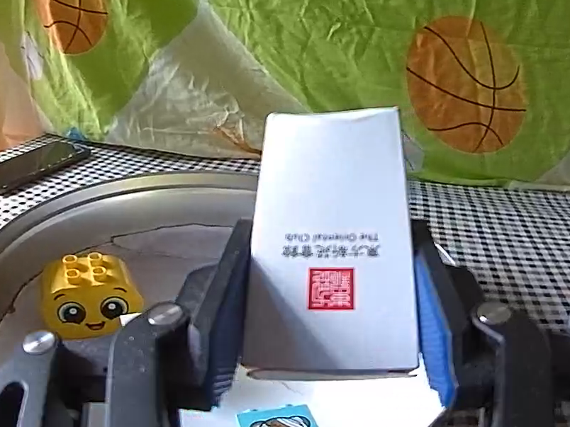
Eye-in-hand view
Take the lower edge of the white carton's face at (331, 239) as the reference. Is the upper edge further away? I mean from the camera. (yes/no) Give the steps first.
Normal (right, down, forward): [-0.15, -0.44, -0.88]
Result: Yes.
